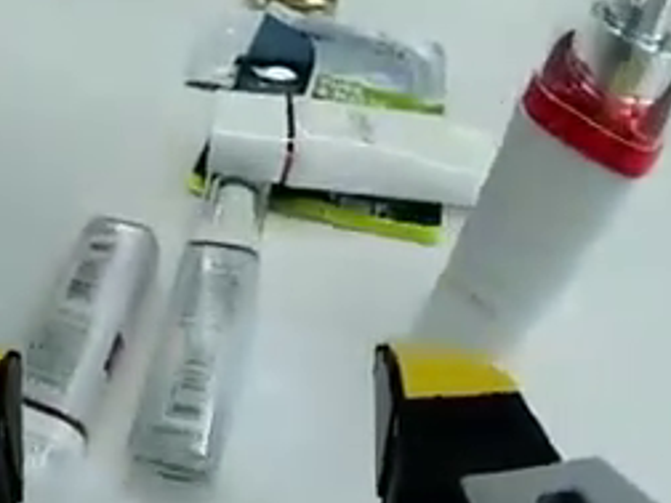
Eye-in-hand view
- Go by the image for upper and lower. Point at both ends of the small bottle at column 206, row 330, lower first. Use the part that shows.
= column 169, row 477 and column 241, row 181
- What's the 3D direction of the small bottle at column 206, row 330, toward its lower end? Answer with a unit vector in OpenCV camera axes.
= (-0.05, 0.81, -0.59)
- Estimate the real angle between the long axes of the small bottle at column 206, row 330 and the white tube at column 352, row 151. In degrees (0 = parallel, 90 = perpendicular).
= 83°
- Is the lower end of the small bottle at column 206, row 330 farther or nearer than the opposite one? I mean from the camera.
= nearer
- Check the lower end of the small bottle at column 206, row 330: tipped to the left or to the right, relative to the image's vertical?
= to the left
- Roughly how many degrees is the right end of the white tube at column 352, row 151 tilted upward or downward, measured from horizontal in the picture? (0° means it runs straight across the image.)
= downward by 8°
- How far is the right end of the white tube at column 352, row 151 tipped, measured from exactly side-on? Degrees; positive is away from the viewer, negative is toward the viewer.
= 18
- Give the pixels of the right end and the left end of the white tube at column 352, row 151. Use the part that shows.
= column 491, row 169 and column 212, row 131
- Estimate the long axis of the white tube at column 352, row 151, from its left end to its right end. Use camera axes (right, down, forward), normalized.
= (0.95, 0.11, 0.28)
